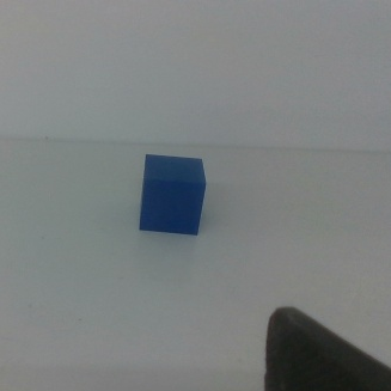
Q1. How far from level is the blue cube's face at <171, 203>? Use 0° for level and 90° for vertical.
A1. 83 degrees

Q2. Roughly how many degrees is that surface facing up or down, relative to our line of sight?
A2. down by 36 degrees

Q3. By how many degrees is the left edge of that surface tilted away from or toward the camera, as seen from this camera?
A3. 0 degrees

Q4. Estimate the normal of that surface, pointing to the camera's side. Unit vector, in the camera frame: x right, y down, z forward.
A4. (0.03, 0.57, -0.82)

